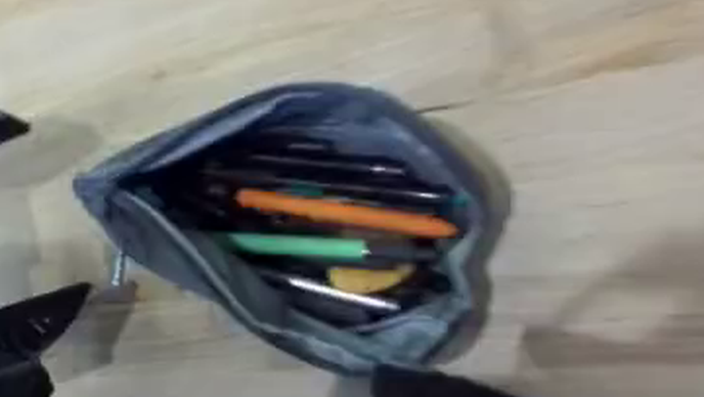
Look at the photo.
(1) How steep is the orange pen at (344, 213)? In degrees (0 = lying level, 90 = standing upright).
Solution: 0°
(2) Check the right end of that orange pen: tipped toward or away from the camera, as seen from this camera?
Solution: Toward
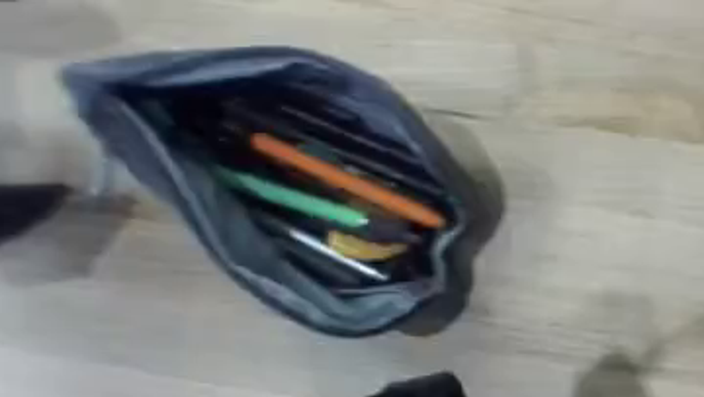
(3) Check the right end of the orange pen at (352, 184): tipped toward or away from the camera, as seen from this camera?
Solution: Toward
